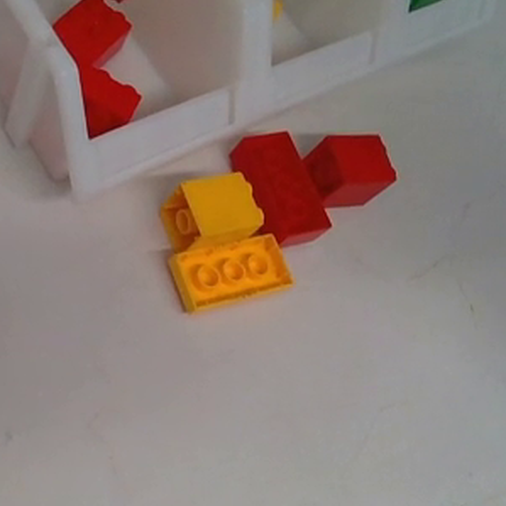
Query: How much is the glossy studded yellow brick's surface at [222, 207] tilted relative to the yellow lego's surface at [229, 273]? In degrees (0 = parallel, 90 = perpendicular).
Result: 2 deg
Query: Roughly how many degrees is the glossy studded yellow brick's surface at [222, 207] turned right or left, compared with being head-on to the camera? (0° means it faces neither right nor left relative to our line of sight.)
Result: right by 29 deg
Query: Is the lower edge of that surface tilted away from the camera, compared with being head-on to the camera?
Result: no
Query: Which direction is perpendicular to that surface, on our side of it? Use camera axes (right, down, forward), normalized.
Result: x=0.47, y=-0.38, z=-0.80
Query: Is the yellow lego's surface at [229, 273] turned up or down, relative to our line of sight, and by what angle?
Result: up by 22 deg
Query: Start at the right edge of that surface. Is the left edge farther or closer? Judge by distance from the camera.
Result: closer
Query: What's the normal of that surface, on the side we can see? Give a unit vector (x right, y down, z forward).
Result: x=0.49, y=-0.36, z=-0.79
